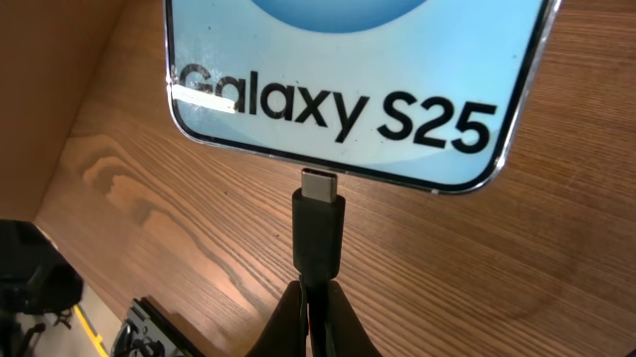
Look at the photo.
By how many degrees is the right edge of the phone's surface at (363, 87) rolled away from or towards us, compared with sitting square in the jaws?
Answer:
towards us by 19°
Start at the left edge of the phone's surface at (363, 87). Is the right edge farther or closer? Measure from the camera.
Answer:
closer
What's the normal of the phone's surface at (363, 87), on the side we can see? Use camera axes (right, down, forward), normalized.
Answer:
(-0.32, 0.28, -0.91)
